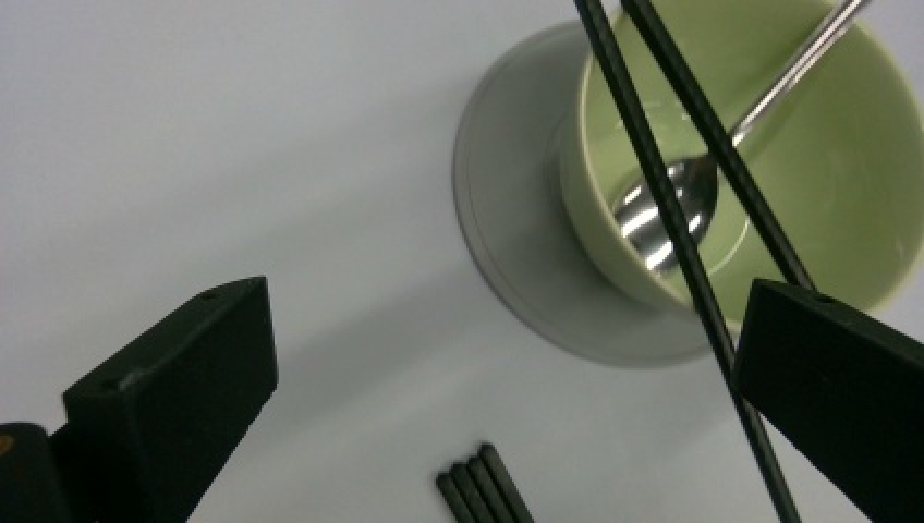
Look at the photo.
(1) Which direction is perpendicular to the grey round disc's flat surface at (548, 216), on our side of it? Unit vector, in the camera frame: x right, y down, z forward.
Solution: [0.15, -0.19, -0.97]
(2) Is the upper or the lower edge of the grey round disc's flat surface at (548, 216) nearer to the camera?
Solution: lower
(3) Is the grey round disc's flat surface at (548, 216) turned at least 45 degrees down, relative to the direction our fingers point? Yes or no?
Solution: no
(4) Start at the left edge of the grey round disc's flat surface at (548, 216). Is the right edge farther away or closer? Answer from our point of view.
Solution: farther away
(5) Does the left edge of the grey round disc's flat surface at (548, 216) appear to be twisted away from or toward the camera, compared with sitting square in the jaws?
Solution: toward
